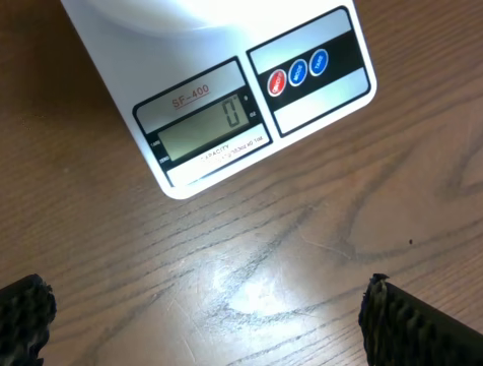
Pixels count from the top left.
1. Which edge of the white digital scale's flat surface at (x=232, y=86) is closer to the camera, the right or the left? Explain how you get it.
Normal (right, down, forward): [0.27, 0.20, -0.94]
Result: The left edge
